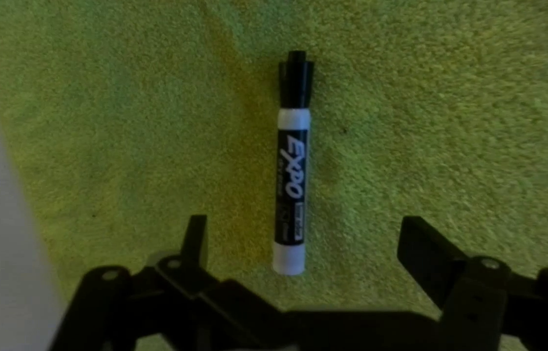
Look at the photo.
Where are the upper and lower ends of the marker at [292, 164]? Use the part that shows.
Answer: [295, 51] and [288, 275]
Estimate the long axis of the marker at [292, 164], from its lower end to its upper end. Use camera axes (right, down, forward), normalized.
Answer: [0.02, -0.98, -0.22]
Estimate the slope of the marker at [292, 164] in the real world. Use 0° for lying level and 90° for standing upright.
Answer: 3°
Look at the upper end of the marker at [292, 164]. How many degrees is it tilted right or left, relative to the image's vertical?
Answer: 2° right
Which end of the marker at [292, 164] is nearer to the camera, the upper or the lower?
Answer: upper
